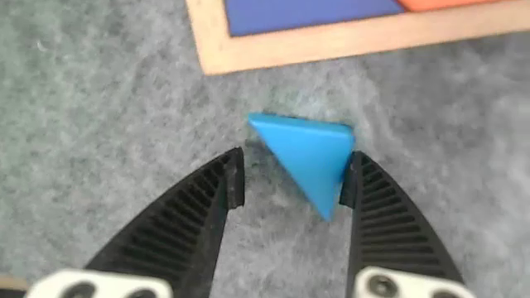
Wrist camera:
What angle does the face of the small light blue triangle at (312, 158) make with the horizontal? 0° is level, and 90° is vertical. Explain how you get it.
Normal (right, down, forward): [0.05, 0.46, -0.88]
Up: [0.05, 0.46, -0.89]
Result: 0 degrees
